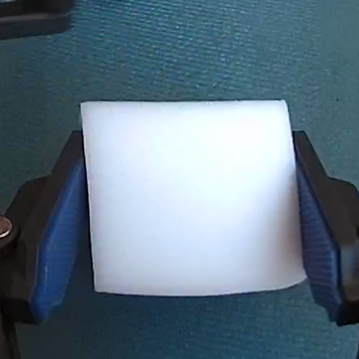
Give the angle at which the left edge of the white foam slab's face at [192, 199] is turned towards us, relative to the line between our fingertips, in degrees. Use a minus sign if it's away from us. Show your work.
Normal (right, down, forward): [0.02, -0.13, -0.99]
Line between the fingertips: [1.00, 0.00, -0.01]
Result: 2

